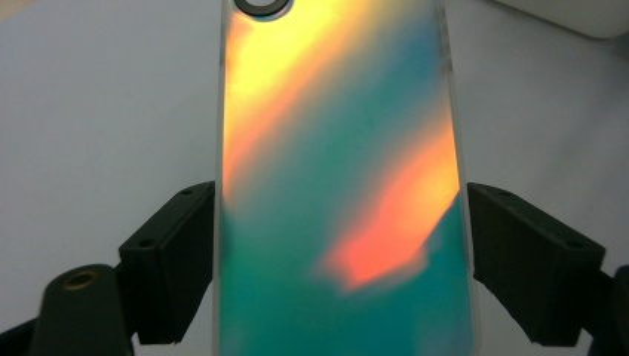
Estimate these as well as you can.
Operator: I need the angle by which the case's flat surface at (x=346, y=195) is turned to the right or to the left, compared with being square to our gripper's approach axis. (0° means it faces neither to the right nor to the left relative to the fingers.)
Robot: 1 degree right
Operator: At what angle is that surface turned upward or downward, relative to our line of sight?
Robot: 4 degrees up
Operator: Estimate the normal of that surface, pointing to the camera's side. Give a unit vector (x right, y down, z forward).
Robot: x=0.02, y=-0.12, z=-0.99
